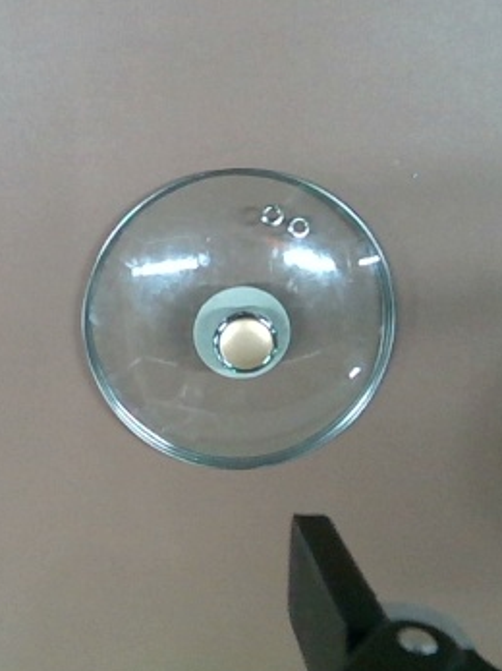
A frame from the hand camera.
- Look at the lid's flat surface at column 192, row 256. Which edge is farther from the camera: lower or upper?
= lower
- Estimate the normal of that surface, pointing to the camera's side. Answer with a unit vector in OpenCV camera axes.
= x=0.12, y=0.28, z=-0.95
